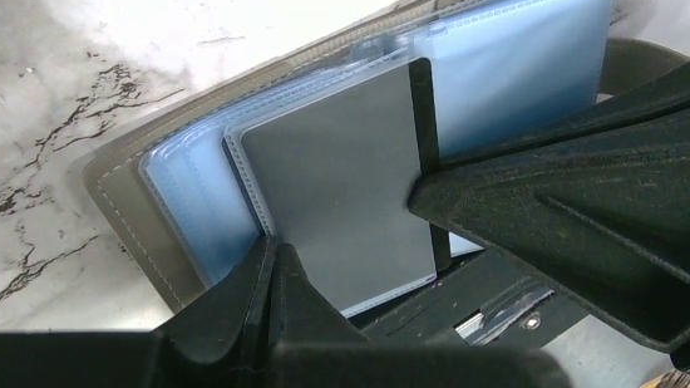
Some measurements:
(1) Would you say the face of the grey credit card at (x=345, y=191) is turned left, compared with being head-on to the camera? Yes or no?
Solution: no
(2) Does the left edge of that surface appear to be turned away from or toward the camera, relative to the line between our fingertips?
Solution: toward
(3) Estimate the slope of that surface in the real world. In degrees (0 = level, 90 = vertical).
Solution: 6°
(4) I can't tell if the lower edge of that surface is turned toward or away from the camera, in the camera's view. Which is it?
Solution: away
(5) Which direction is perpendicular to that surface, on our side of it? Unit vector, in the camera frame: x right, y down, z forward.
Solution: [0.40, 0.53, -0.75]
